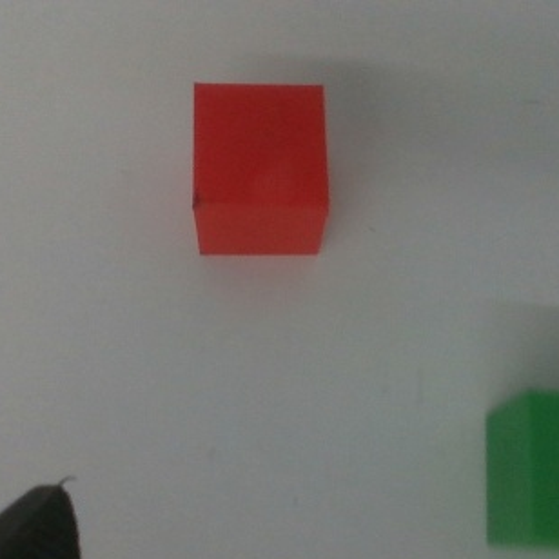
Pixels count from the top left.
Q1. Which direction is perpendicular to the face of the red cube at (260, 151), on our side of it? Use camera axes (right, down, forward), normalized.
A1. [0.05, -0.34, -0.94]

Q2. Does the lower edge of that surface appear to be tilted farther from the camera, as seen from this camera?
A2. Nope.

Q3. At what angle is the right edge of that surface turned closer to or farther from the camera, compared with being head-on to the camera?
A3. 2 degrees farther.

